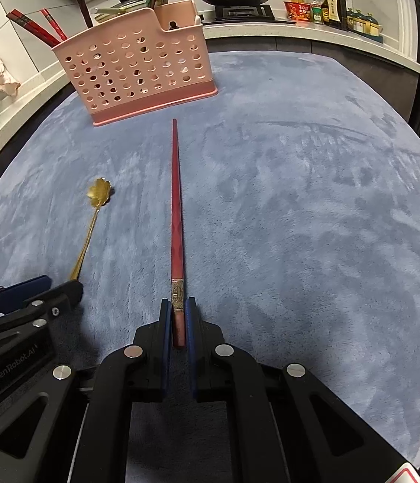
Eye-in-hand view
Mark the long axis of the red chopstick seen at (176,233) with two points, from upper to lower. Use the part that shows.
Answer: (175,118) and (179,347)
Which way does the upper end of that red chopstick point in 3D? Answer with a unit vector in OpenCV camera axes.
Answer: x=-0.09, y=-0.84, z=0.54
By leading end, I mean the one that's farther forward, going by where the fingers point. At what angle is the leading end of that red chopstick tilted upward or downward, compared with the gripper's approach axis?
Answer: upward by 44 degrees
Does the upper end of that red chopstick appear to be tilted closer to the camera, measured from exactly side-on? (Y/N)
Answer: N
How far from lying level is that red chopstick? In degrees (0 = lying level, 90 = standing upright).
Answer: 2 degrees
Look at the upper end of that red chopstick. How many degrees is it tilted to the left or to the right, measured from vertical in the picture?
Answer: to the left by 1 degree
